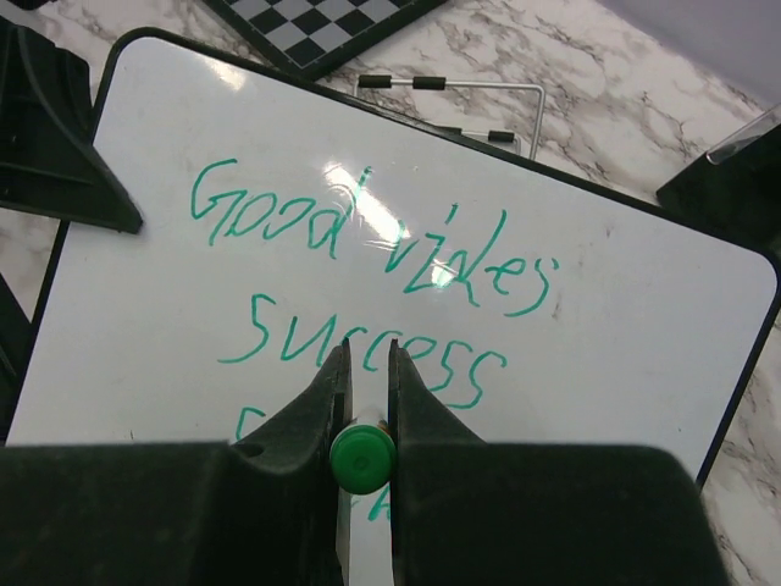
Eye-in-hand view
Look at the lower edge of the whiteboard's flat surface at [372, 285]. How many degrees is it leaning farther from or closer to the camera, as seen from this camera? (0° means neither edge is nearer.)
farther by 2°
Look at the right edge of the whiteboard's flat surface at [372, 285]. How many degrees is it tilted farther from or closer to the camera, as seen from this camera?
closer by 4°
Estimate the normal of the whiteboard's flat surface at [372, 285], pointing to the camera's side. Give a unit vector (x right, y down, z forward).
[-0.04, 0.05, -1.00]
